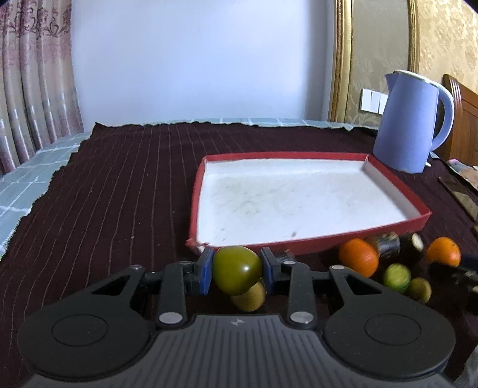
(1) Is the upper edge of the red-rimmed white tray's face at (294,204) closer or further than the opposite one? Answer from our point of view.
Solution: Further.
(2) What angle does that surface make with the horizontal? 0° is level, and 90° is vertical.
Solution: 1 degree.
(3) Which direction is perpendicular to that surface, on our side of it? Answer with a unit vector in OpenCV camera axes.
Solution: (0.01, -0.82, -0.57)
